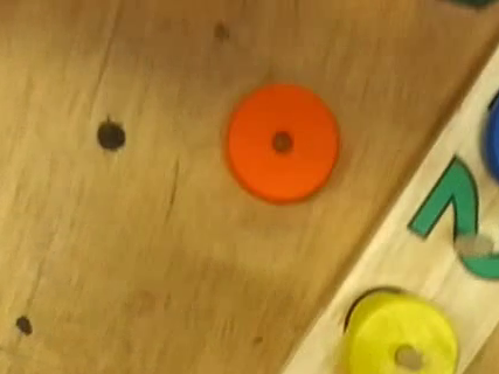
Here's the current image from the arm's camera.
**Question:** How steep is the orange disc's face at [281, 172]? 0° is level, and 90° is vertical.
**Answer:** 3°

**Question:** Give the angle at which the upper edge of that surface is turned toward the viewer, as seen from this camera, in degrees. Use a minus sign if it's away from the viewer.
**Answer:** -5

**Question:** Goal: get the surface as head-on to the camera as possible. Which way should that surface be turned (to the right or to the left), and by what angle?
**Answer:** turn it to the left by 3°

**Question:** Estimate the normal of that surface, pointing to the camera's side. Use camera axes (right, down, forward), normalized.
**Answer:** x=0.02, y=-0.07, z=-1.00

